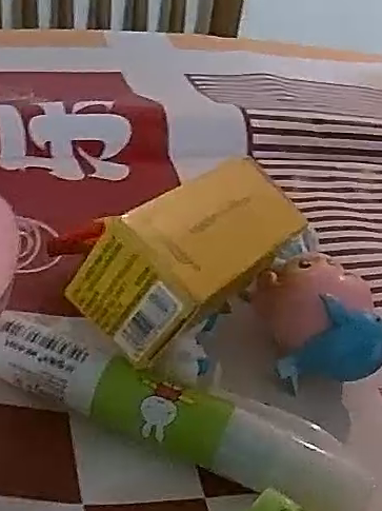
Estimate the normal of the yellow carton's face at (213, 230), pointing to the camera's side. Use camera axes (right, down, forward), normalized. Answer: [0.53, -0.61, -0.59]
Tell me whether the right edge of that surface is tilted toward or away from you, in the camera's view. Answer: Away.
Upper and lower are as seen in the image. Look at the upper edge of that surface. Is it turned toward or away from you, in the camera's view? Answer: Away.
